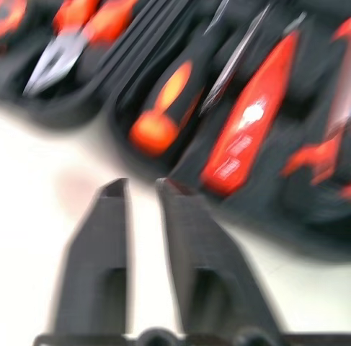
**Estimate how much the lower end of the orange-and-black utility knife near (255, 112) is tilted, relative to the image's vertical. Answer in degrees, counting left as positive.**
26

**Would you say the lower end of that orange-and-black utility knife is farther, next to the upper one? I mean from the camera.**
no

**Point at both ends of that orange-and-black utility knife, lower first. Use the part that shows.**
(215, 192) and (304, 13)

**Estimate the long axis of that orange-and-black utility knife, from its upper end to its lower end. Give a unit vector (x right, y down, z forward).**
x=-0.45, y=0.79, z=-0.42

